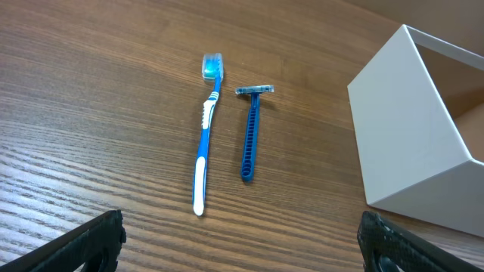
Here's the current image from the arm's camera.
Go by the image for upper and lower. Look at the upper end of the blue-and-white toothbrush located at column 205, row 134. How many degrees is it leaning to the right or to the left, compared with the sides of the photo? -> right by 8°
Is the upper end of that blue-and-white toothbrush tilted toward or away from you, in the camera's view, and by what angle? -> away by 37°
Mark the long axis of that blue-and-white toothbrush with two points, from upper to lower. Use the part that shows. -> column 217, row 53 and column 194, row 215
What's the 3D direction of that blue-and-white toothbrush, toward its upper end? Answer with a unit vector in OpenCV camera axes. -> (0.04, -0.83, 0.55)
